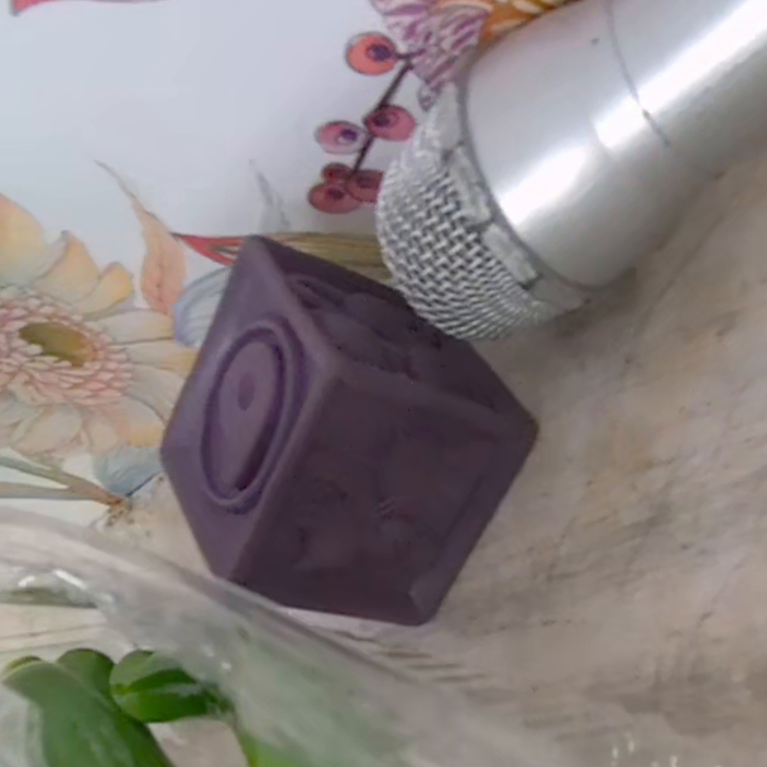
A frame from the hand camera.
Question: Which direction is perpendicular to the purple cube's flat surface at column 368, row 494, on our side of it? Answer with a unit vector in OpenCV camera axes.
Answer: [0.34, 0.49, -0.80]

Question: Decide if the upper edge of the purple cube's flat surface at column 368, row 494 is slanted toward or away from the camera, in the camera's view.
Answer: Toward the camera

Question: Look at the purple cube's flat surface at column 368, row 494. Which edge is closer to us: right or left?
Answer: The left edge

